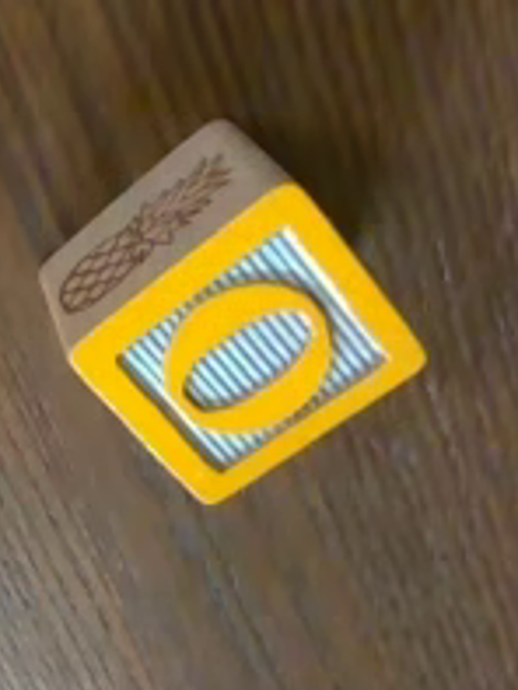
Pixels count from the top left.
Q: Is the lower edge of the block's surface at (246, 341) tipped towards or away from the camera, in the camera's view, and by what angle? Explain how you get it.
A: Normal (right, down, forward): x=0.26, y=0.40, z=-0.88
Result: away by 24 degrees
